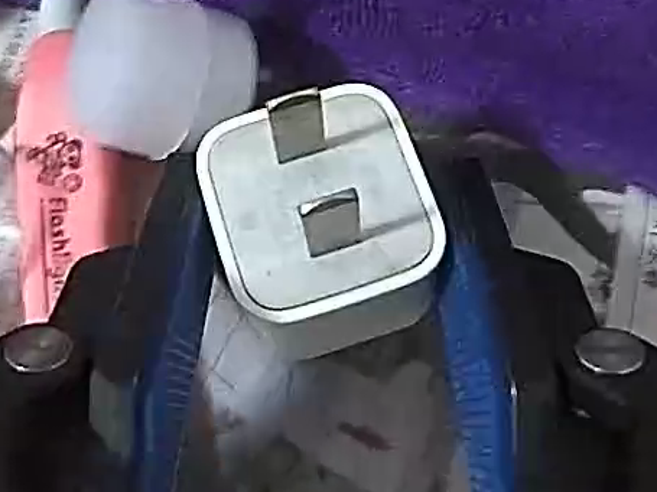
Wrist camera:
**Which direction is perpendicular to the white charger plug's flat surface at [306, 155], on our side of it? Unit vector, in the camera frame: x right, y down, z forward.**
x=-0.04, y=-0.19, z=-0.98

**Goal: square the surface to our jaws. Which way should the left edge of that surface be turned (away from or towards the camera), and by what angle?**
turn it towards the camera by 3 deg

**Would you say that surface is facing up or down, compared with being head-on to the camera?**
up

